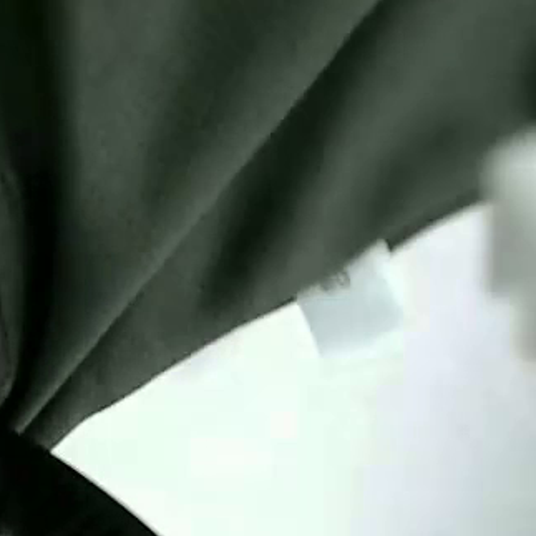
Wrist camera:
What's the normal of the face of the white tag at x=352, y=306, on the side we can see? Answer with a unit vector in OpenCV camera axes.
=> (0.34, 0.41, -0.85)
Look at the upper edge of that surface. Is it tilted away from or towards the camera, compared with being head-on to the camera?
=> towards
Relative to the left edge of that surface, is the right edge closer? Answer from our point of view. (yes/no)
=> no
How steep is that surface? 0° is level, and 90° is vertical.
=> 1 deg
